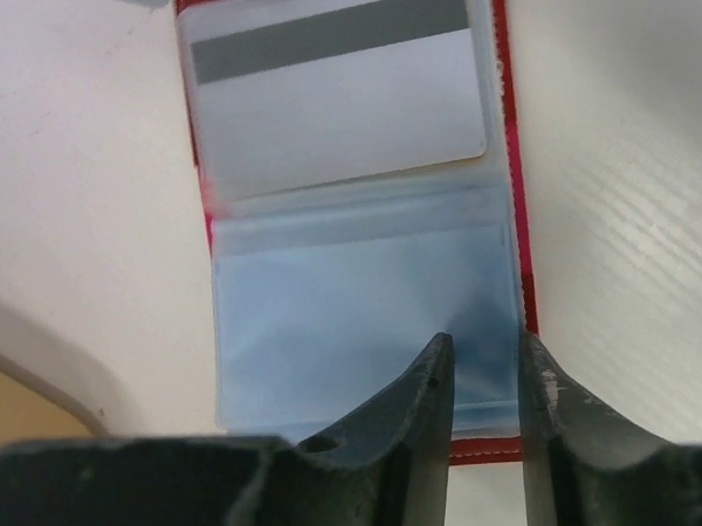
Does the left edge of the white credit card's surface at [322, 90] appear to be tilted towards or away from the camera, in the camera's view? away from the camera
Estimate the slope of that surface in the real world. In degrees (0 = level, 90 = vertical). 4°
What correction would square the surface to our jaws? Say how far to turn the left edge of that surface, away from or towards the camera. turn it towards the camera by 11°
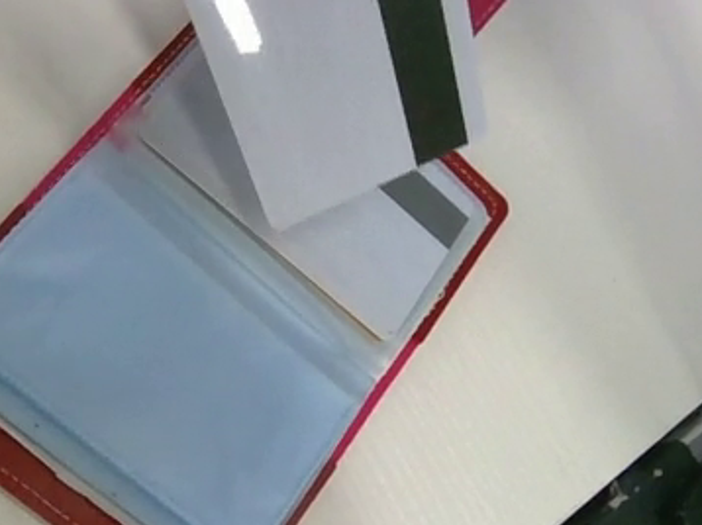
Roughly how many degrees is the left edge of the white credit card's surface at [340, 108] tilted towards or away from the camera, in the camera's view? towards the camera by 14°
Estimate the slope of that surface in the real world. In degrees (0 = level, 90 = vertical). 39°
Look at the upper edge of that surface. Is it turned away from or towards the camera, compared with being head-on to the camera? towards the camera
